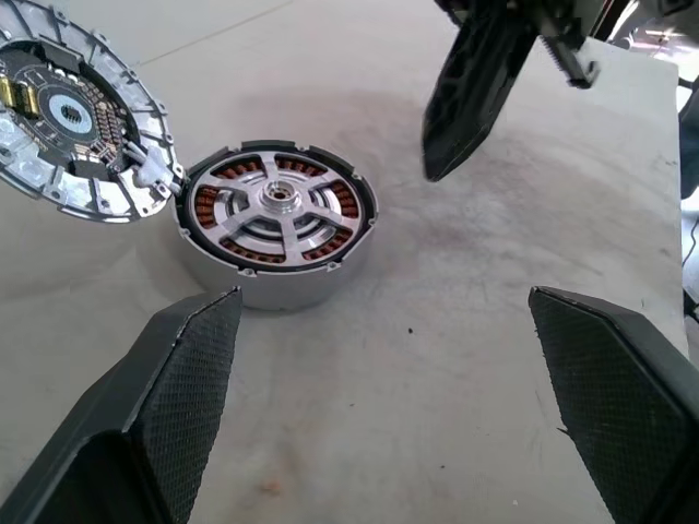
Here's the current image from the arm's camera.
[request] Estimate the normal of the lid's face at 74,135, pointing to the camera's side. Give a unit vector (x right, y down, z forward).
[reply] (0.90, -0.29, -0.33)
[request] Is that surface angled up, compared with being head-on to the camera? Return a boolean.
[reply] True
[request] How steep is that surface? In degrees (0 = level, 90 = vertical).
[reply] 55°
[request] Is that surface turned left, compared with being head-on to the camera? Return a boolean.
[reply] False
